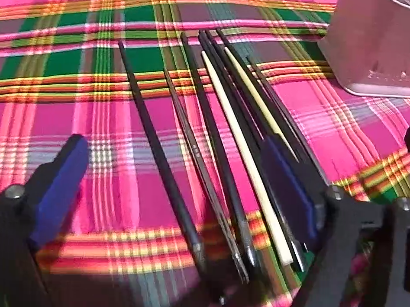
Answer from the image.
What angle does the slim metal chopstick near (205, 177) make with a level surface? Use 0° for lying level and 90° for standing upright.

0°.

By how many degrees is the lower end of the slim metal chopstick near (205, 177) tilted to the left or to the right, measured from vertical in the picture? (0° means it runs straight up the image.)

Right by 21°.

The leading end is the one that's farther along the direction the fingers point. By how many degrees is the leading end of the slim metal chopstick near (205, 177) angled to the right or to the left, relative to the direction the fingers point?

Left by 17°.

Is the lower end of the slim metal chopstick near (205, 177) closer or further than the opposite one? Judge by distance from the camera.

Closer.

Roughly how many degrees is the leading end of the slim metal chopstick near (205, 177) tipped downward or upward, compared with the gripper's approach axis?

Up by 27°.

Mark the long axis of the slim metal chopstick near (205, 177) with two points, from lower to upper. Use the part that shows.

(247, 283) and (164, 69)

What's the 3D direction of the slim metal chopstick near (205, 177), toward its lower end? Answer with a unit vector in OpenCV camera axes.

x=0.34, y=0.84, z=-0.42

